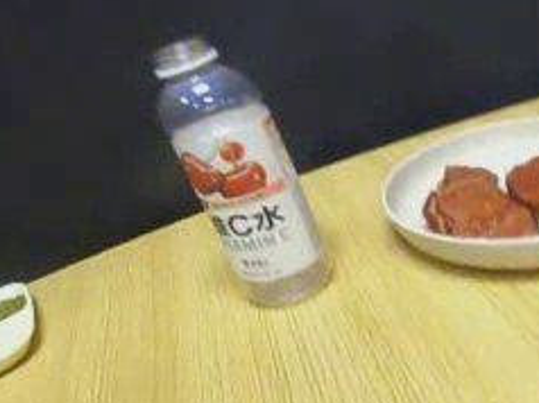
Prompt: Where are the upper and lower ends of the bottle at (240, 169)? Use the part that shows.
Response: (176, 42) and (296, 300)

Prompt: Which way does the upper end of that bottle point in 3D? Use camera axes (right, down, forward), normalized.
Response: [-0.33, -0.91, -0.24]

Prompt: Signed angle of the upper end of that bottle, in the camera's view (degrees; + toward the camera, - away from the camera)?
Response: 11

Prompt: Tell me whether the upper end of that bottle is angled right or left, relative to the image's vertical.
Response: left

